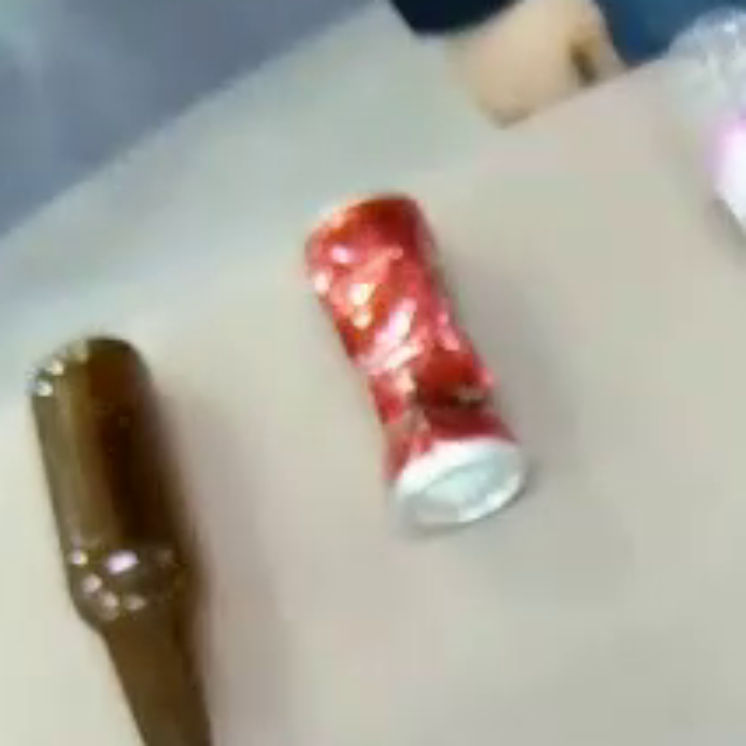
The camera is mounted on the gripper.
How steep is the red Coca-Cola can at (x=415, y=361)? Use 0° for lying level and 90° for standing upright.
5°
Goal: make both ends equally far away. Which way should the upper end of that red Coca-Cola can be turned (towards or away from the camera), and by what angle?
turn it towards the camera by 30°
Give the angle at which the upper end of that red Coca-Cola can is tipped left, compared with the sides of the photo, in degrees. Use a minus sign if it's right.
22
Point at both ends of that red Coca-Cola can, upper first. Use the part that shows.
(x=352, y=203) and (x=479, y=518)
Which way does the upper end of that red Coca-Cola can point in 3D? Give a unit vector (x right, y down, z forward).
x=-0.32, y=-0.81, z=0.49
